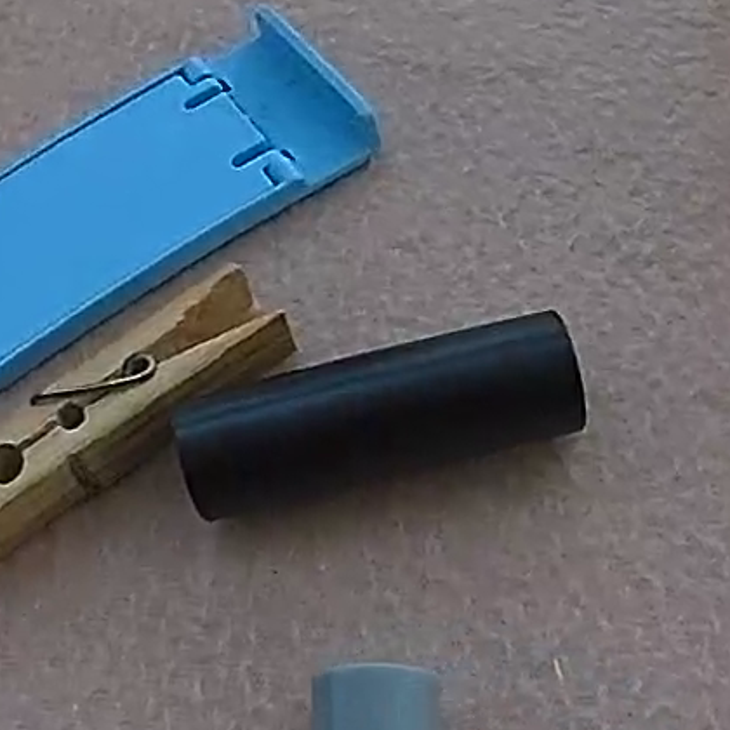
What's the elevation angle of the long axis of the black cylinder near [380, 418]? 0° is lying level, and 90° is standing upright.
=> 1°.
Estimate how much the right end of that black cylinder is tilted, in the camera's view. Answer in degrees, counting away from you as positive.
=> 1
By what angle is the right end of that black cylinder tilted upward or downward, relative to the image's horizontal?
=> Upward by 16°.
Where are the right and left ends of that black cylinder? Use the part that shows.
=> [578, 365] and [183, 476]
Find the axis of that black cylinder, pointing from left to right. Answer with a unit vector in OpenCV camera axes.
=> x=0.96, y=-0.27, z=0.01
